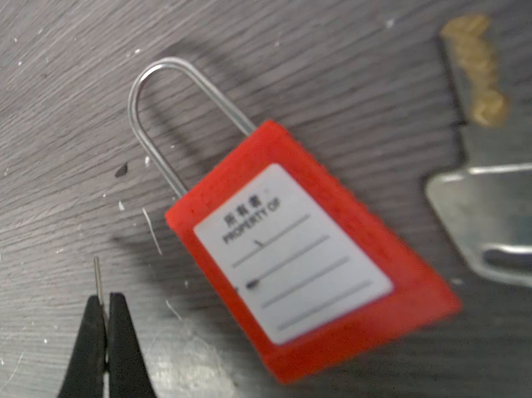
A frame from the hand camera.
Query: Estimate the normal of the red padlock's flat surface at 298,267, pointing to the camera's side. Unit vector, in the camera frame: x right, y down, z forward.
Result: (-0.15, 0.10, -0.98)
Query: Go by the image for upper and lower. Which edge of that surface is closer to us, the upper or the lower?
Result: Upper.
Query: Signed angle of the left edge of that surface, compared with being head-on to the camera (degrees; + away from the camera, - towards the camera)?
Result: 5
